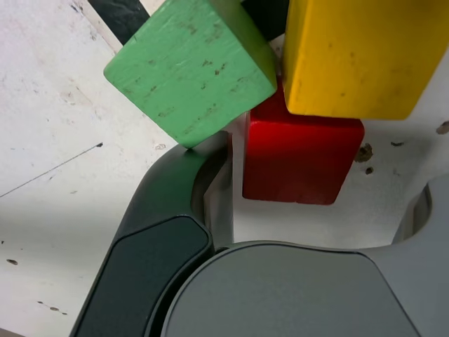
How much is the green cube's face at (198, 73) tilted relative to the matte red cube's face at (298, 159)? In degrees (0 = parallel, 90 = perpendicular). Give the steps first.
Normal (right, down, forward): (-0.05, 0.69, -0.72)
Other normal: (-0.05, 0.59, -0.80)
Result: 8 degrees
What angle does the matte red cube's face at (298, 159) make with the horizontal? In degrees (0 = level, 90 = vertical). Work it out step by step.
Normal (right, down, forward): (-0.05, 0.59, -0.80)
Up: (-0.07, 0.68, -0.73)
Result: 7 degrees
